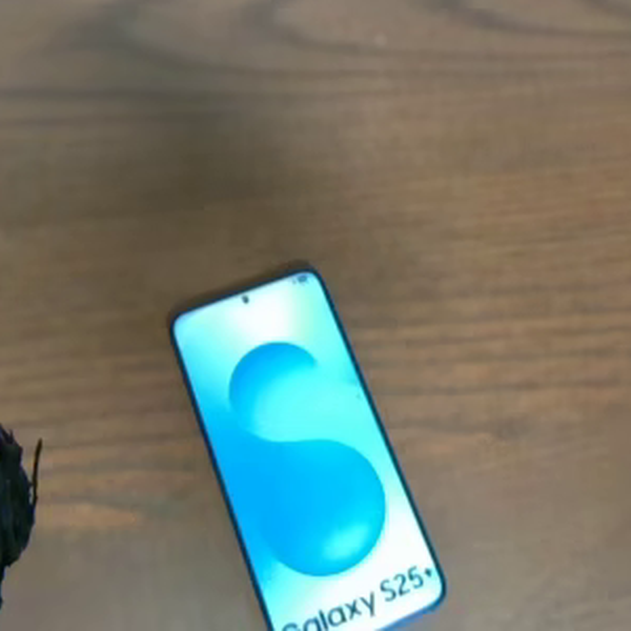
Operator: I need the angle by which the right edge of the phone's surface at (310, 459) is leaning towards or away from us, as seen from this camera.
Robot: Away from us by 3 degrees.
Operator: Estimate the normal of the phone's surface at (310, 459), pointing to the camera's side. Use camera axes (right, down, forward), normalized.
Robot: [0.05, -0.23, -0.97]
